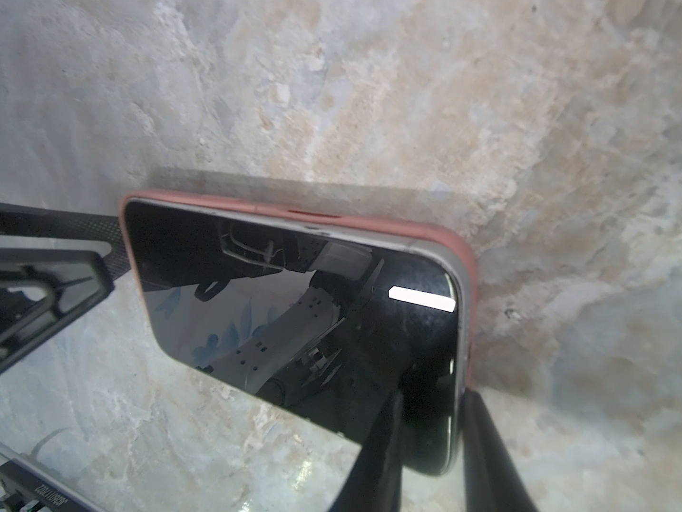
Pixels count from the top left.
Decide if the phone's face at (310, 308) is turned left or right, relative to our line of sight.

Left.

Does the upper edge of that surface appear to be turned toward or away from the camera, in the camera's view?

Toward the camera.

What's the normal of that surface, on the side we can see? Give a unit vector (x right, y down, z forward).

[-0.59, 0.32, -0.74]

